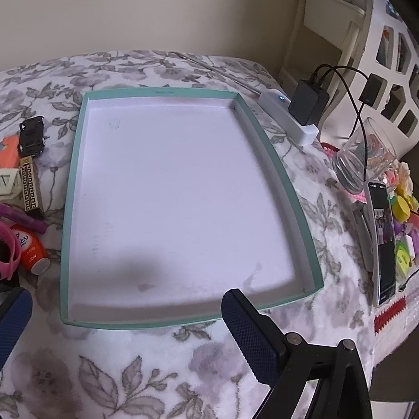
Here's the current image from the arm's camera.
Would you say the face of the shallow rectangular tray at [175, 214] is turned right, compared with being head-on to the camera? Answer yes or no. yes
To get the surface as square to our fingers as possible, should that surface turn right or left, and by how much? turn it 5° right
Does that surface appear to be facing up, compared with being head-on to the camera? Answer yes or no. yes
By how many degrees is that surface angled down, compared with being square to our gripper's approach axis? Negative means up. -42
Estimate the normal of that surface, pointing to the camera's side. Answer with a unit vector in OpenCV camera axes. x=0.26, y=-0.51, z=-0.82
